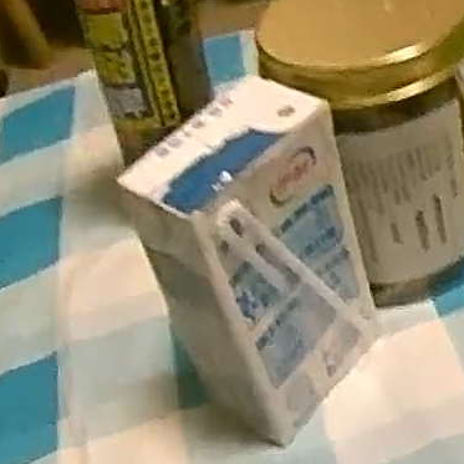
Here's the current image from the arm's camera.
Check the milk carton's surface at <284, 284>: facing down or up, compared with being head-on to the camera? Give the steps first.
Normal (right, down, forward): [0.67, 0.27, -0.69]
Result: Down

